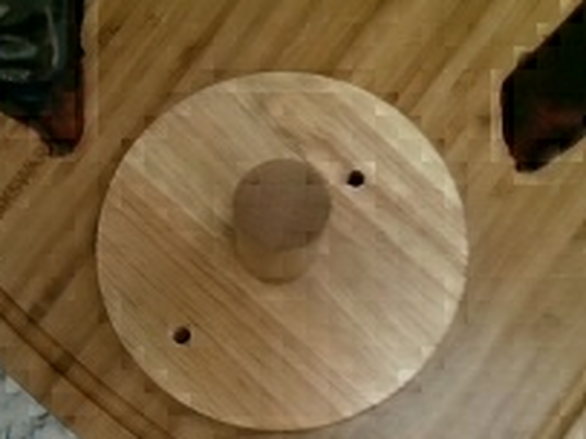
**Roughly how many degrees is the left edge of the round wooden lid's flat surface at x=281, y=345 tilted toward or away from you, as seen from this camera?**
2 deg toward me.

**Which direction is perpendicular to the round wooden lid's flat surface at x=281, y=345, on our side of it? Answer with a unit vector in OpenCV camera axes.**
[0.04, -0.24, -0.97]

